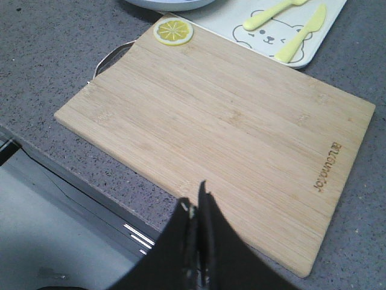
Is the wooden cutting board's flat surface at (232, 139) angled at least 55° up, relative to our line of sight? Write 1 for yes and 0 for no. 0
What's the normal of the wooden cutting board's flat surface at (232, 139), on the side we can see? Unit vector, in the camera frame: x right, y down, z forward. (0.03, -0.50, -0.86)
